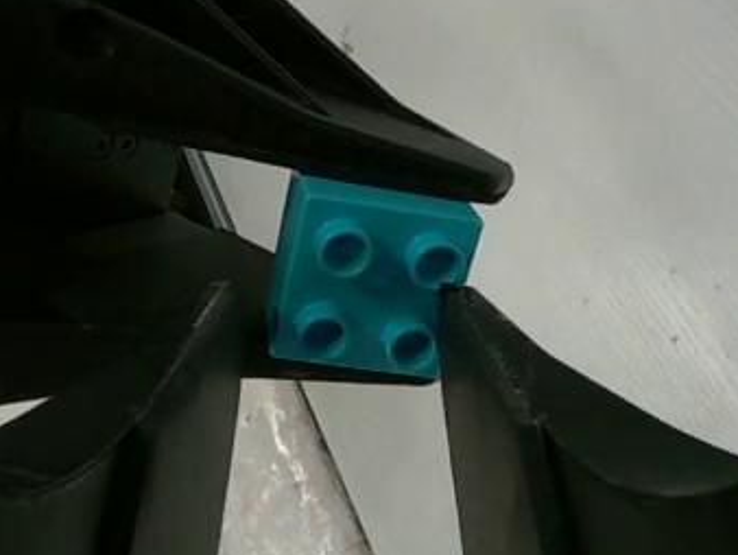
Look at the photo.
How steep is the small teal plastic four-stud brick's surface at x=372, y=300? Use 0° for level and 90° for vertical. 57 degrees
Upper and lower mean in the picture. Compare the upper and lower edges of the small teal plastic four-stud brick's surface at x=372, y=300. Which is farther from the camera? lower
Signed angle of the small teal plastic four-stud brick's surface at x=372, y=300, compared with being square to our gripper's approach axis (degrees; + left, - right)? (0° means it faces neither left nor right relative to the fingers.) -4
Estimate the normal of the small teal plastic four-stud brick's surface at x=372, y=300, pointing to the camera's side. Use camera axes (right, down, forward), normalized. x=0.08, y=0.44, z=-0.89
